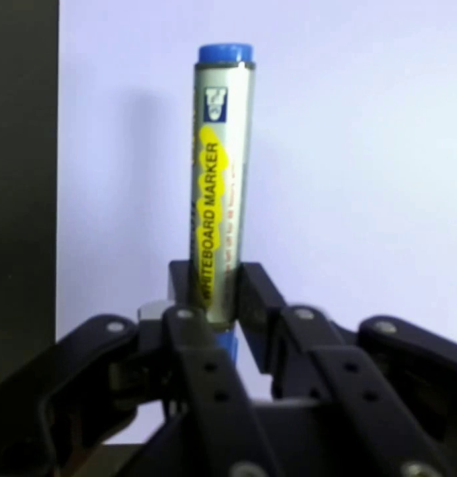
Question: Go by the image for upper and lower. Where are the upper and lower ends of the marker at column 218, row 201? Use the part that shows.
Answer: column 223, row 43 and column 213, row 351

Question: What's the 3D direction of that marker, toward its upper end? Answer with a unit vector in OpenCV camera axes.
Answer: [0.04, -0.94, -0.33]

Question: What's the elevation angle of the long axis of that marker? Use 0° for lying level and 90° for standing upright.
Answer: 0°

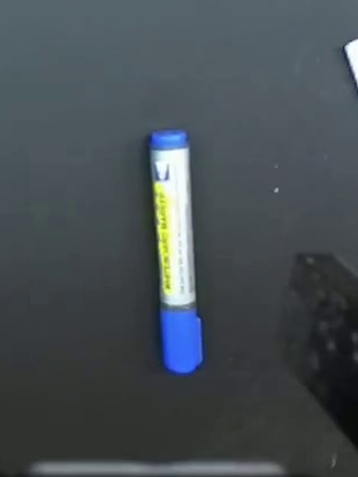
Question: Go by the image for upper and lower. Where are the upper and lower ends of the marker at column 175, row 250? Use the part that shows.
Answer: column 168, row 130 and column 182, row 372

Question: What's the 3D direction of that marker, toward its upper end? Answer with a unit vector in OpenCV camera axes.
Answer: [-0.04, -0.93, -0.36]

